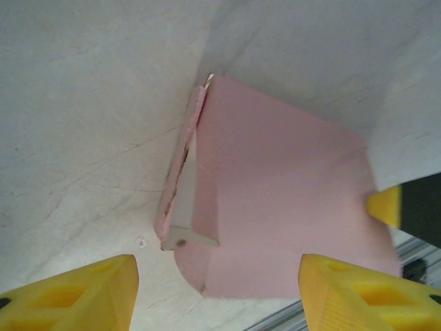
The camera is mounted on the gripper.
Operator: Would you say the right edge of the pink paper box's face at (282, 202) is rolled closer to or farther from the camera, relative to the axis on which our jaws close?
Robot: Farther from the camera.
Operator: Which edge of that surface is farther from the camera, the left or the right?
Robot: The right edge.
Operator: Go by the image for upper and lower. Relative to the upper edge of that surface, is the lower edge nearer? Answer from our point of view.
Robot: Yes.
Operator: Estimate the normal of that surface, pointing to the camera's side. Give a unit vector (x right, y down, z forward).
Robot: (0.46, -0.37, -0.81)
